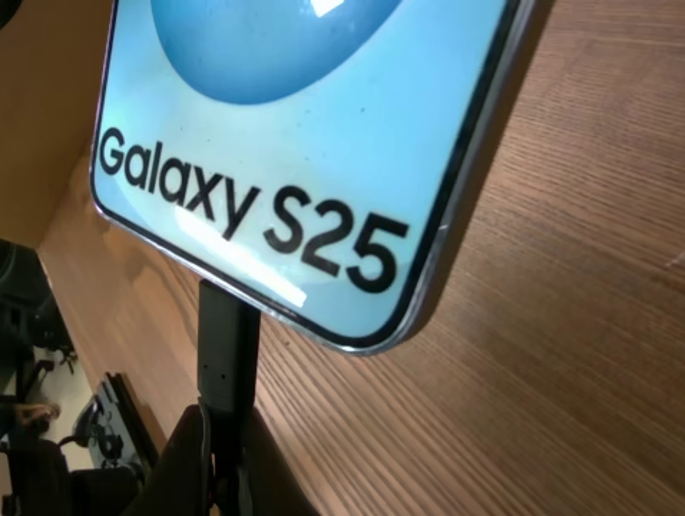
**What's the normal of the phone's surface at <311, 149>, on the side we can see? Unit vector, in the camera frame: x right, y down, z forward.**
x=-0.49, y=0.03, z=-0.87

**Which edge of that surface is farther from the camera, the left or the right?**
Left

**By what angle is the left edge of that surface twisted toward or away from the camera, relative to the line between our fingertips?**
Away by 44°

